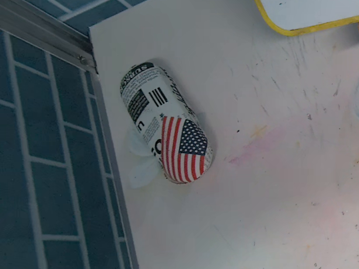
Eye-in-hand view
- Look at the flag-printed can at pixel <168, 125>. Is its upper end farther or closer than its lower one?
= Farther
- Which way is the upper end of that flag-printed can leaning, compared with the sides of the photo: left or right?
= Left
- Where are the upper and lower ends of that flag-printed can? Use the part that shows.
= <137, 64> and <196, 179>
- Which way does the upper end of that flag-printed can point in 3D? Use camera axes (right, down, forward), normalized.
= x=-0.31, y=-0.76, z=0.58
